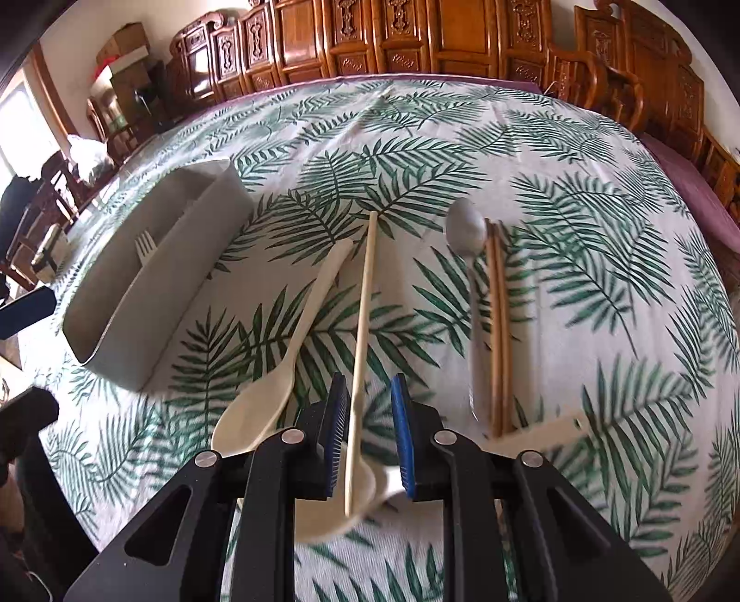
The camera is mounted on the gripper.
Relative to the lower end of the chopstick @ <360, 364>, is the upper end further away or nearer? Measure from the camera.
further away
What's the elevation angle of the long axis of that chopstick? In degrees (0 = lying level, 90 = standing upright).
5 deg
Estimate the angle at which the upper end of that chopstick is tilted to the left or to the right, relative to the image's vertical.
right by 5 deg
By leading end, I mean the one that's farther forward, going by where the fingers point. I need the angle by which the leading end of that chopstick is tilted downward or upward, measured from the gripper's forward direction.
up by 41 deg
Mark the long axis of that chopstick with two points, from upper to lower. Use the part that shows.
<373, 211> and <347, 516>
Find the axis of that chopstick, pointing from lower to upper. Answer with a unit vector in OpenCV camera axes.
(0.06, -0.80, 0.60)
